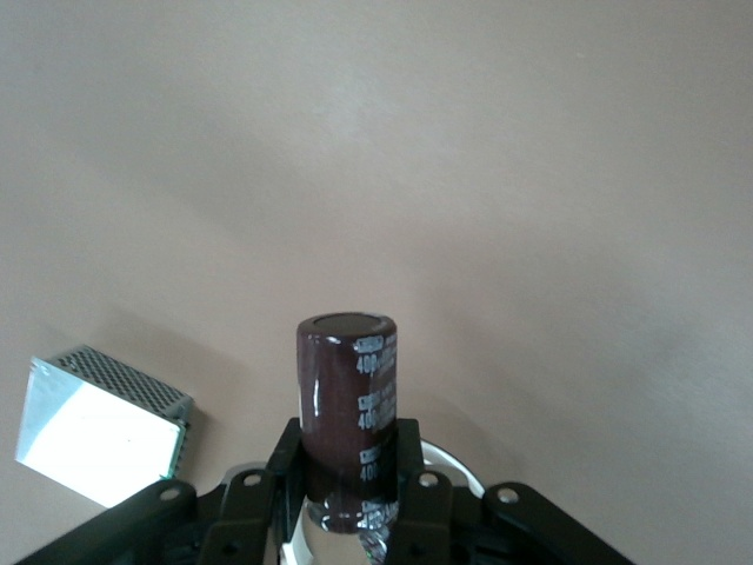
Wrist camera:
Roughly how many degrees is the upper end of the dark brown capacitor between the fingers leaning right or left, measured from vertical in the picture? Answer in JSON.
{"direction": "none", "degrees": 0}

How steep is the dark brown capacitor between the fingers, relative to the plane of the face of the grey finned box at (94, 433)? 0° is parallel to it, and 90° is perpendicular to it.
3°

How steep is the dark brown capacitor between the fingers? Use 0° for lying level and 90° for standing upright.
3°

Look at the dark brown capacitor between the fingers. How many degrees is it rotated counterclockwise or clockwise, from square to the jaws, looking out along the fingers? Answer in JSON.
{"direction": "clockwise", "degrees": 2}

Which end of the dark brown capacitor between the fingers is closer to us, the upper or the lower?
upper

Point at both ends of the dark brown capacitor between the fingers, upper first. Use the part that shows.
(348, 313) and (349, 531)

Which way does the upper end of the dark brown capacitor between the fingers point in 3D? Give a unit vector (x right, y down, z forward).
(0.01, -0.99, -0.13)

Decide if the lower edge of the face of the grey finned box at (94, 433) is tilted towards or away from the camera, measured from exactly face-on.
away

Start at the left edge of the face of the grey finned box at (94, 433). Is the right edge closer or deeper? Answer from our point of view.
closer

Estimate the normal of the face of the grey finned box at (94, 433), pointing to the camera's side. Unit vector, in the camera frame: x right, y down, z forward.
(-0.19, 0.17, -0.97)

